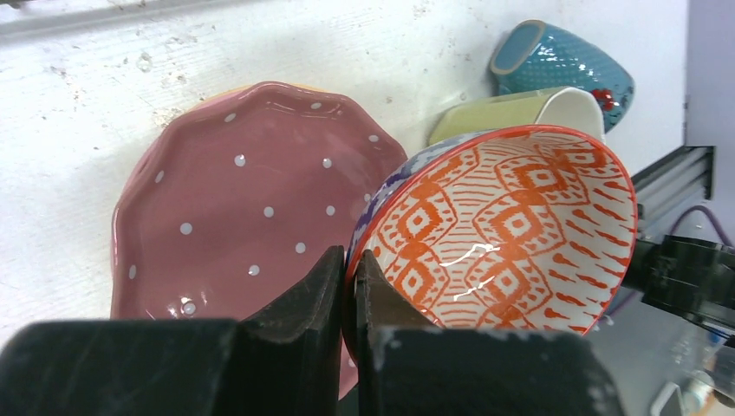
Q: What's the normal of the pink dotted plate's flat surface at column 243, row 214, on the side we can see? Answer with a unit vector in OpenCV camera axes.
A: [0.59, 0.10, -0.80]
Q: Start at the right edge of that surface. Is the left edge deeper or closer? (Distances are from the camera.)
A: closer
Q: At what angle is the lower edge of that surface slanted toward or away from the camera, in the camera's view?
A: away by 7 degrees
